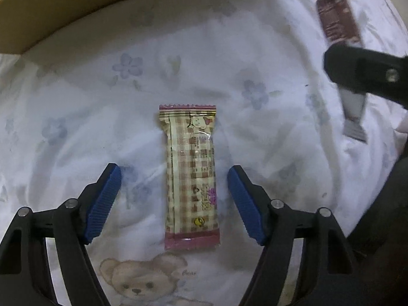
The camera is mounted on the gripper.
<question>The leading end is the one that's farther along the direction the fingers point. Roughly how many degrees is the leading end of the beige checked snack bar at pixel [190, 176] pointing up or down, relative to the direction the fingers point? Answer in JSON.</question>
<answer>{"direction": "up", "degrees": 65}</answer>
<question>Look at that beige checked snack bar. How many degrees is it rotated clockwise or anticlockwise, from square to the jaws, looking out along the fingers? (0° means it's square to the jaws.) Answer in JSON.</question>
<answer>{"direction": "anticlockwise", "degrees": 2}</answer>
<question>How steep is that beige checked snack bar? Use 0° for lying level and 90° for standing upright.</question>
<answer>1 degree</answer>
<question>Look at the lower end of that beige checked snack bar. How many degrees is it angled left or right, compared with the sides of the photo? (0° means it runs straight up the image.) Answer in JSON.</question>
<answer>{"direction": "right", "degrees": 1}</answer>
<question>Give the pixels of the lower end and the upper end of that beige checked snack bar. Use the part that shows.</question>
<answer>[190, 249] and [188, 103]</answer>
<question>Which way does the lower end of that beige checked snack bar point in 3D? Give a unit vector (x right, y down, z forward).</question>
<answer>(0.03, 1.00, 0.02)</answer>
